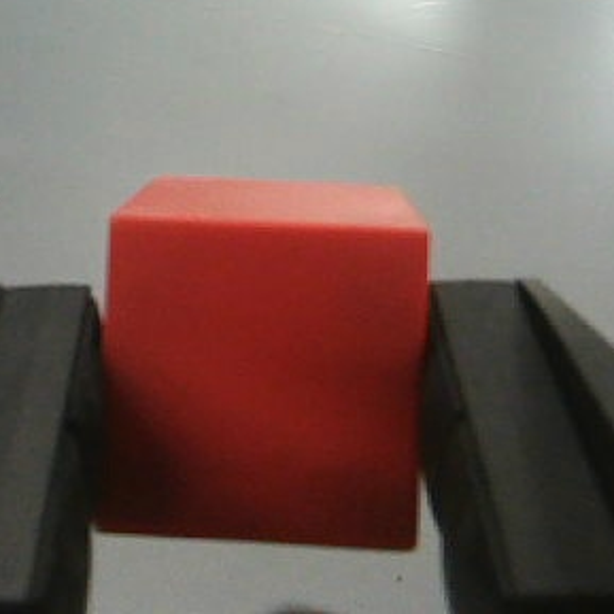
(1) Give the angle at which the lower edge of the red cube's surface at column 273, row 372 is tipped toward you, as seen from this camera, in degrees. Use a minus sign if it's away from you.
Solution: -27
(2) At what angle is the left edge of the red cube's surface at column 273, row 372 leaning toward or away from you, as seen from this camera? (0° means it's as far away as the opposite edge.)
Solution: 3 degrees toward
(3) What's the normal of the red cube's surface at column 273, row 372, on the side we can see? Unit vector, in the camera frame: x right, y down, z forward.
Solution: [0.07, 0.40, -0.91]
